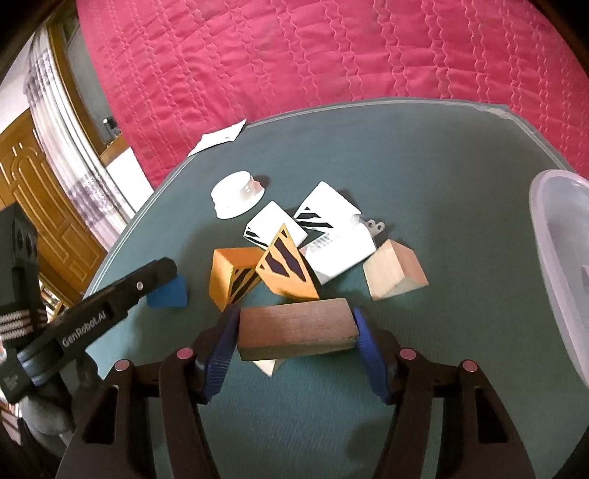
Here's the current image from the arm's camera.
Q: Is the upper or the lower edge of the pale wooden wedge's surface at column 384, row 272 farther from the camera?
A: the upper edge
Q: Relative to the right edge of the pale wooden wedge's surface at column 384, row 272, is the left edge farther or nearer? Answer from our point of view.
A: farther
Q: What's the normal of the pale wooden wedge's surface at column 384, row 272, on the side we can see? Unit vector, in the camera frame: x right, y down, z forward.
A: [-0.87, -0.25, -0.42]
